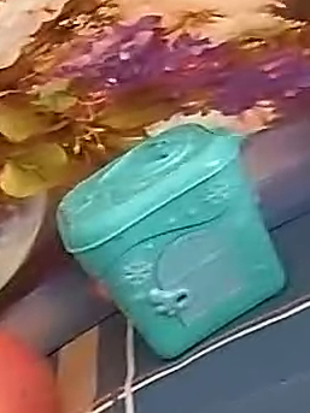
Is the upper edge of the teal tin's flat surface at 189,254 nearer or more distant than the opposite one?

Nearer

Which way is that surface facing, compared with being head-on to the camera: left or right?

Right

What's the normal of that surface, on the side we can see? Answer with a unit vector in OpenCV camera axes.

x=0.23, y=0.29, z=-0.93

